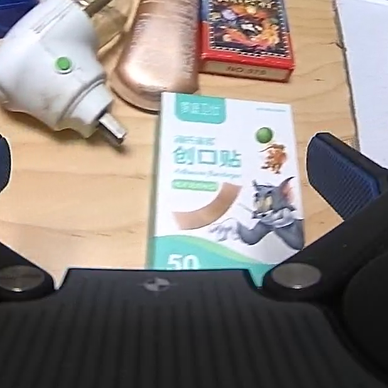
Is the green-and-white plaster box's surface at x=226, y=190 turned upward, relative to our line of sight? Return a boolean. true
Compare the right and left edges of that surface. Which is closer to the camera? left
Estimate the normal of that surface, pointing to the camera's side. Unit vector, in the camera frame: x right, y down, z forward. x=0.19, y=-0.37, z=-0.91
